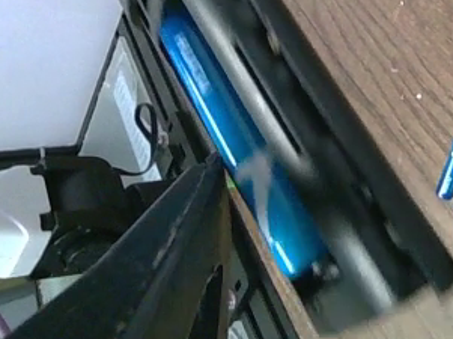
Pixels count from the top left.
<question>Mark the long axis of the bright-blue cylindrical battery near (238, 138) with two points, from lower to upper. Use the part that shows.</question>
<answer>(313, 266) and (166, 16)</answer>
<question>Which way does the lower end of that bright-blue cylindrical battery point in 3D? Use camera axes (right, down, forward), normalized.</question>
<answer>x=0.49, y=0.82, z=-0.32</answer>
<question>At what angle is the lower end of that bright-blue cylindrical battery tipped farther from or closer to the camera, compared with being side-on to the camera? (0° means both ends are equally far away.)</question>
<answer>21 degrees closer</answer>
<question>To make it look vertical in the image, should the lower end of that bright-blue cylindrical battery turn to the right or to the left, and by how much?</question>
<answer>turn it 31 degrees left</answer>
